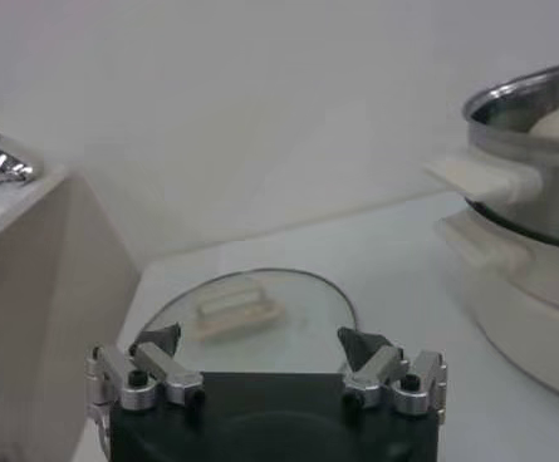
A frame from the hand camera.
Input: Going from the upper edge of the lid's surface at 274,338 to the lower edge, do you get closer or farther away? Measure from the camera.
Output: closer
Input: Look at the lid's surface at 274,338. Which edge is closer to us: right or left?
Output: right
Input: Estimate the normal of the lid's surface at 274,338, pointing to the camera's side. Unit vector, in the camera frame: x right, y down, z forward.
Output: [-0.19, -0.87, -0.45]
